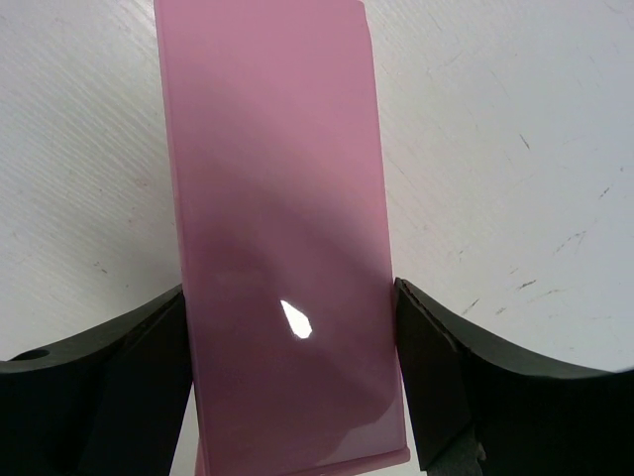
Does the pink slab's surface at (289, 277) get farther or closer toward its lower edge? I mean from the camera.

Farther.

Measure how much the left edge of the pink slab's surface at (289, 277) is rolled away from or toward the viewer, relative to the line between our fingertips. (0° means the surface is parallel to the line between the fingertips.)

Toward by 13°.

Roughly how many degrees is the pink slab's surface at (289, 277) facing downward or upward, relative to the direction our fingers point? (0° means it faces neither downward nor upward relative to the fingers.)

Up by 42°.

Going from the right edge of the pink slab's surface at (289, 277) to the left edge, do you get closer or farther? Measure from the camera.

Closer.

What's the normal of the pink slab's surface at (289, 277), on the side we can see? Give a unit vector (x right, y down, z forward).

(0.22, 0.13, -0.97)

